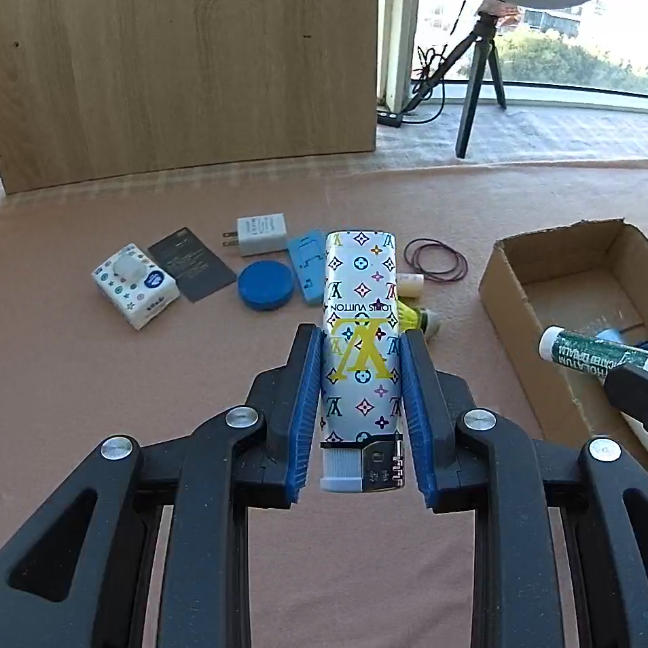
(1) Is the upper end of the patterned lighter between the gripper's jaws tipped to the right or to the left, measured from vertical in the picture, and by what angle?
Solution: 0°.
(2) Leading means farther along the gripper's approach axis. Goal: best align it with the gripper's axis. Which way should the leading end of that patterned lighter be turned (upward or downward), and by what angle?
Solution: Turn it downward by 47°.
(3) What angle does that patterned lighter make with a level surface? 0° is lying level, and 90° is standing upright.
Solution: 19°.
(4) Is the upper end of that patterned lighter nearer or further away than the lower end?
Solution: Further away.
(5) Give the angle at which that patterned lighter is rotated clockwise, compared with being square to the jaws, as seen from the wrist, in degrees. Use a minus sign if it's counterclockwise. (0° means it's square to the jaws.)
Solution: 0
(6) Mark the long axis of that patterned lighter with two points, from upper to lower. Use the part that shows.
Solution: (361, 230) and (361, 491)
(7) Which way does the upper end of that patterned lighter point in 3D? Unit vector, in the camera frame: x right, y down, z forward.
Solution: (0.03, -0.97, 0.25)
